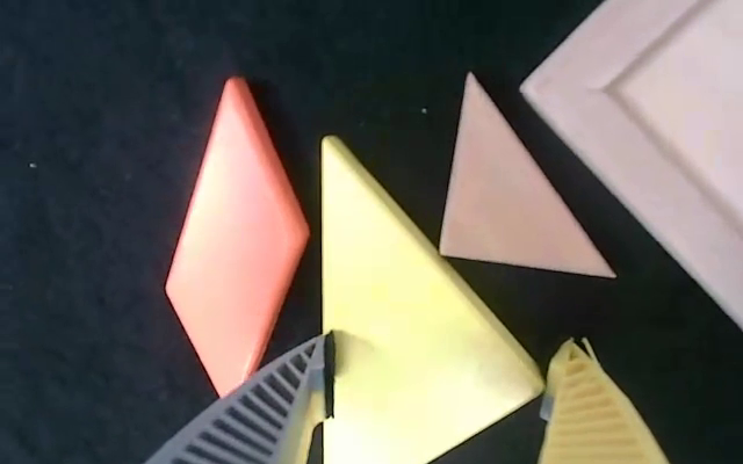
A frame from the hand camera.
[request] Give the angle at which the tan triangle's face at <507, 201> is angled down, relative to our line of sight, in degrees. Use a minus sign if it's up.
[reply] 10
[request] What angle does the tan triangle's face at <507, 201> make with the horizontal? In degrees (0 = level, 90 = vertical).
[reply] 1°.
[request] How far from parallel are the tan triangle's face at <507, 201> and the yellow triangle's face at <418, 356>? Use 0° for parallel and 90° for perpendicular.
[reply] 3°.
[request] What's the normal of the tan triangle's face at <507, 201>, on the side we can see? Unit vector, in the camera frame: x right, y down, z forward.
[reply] x=-0.09, y=0.22, z=-0.97
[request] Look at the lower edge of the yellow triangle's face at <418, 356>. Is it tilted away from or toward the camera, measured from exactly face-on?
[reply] Away.
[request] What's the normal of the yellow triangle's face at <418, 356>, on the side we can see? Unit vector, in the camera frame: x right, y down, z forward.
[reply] x=-0.11, y=0.26, z=-0.96
